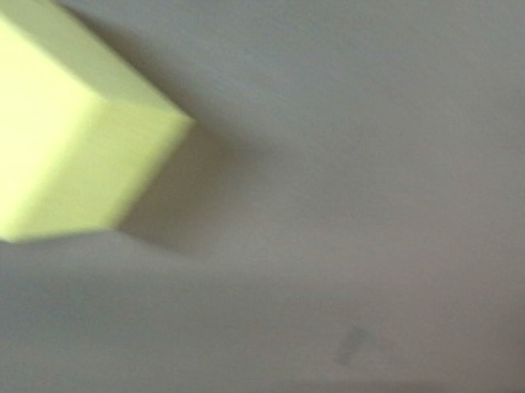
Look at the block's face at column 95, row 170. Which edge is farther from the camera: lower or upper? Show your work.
Normal (right, down, forward): [0.72, 0.65, -0.25]
Result: lower
